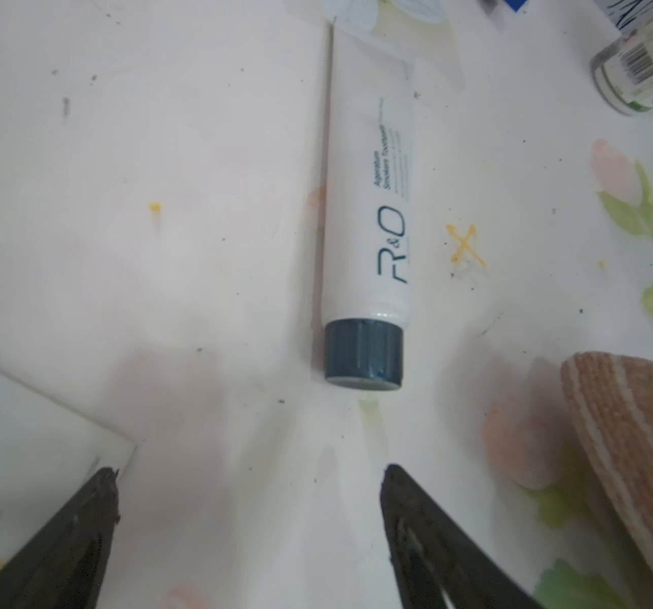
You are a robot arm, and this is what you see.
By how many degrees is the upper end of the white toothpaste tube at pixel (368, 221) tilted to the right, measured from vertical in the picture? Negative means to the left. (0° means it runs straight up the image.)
2
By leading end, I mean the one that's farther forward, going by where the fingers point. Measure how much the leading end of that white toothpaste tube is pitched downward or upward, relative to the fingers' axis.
upward by 44 deg
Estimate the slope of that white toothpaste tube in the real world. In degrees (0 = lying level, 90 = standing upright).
4 deg
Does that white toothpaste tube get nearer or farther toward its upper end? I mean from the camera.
farther
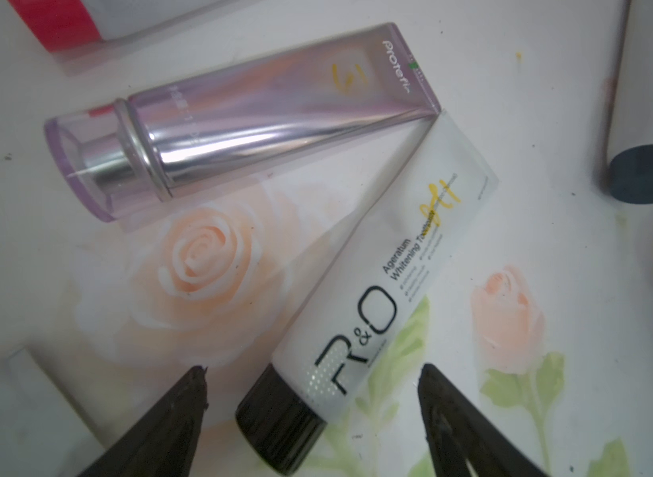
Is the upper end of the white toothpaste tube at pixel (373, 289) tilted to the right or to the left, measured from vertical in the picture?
to the right
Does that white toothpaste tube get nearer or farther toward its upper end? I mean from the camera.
farther
